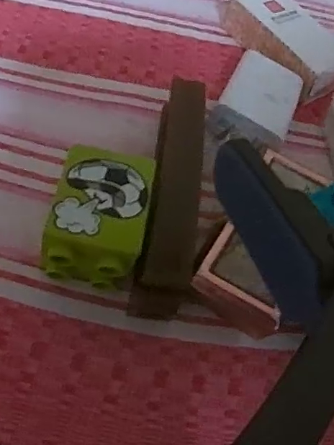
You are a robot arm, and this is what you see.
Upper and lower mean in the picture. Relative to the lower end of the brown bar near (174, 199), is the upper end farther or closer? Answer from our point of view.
Farther
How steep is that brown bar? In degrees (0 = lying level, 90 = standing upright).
3 degrees
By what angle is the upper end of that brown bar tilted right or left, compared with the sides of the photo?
6 degrees right
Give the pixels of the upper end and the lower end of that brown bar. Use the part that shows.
(183, 78) and (156, 318)
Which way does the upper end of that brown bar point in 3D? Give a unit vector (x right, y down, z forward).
[0.09, -0.89, 0.44]
